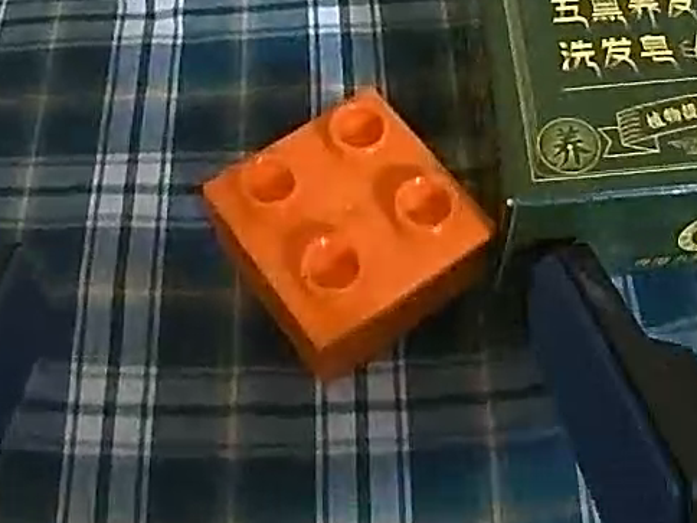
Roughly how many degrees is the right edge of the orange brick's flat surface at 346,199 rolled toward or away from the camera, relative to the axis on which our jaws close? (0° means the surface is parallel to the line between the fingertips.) Toward the camera by 3 deg.
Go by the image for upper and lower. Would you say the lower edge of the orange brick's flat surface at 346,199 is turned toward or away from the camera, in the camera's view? Toward the camera.
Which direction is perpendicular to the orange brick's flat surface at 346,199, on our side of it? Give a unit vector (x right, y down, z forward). x=0.03, y=-0.32, z=-0.95
